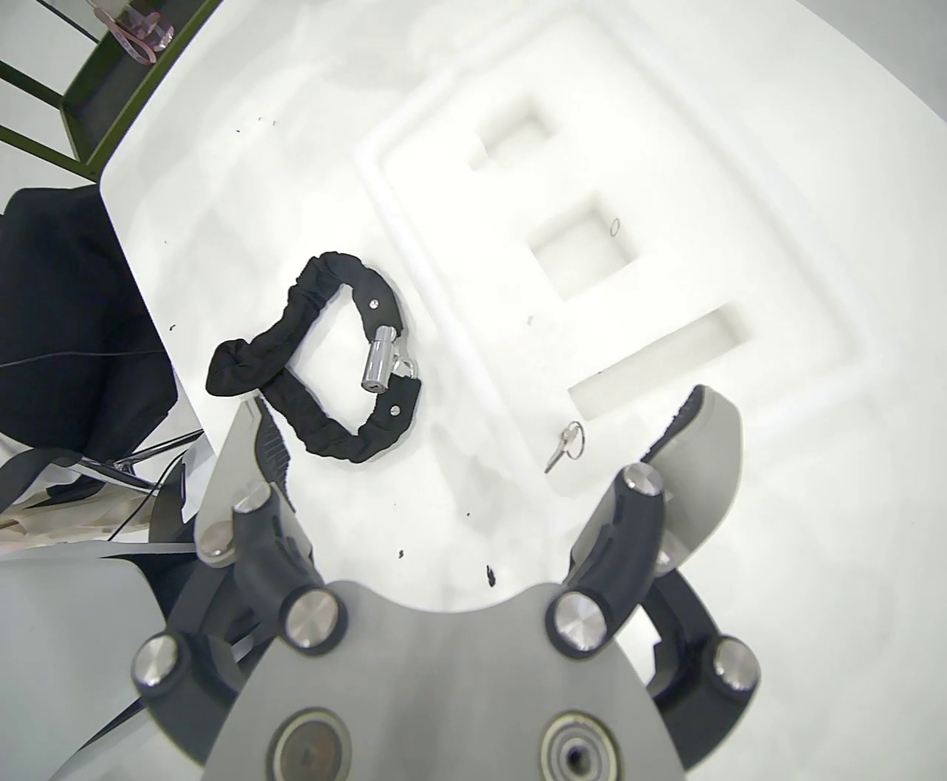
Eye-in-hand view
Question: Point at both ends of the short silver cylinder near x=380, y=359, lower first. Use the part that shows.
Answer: x=373, y=392 and x=388, y=326

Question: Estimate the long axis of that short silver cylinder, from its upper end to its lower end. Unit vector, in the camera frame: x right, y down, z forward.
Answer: [-0.05, 0.87, -0.49]

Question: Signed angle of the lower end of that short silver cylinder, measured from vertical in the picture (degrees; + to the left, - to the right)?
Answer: 13

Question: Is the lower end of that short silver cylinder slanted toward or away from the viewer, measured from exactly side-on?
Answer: Toward

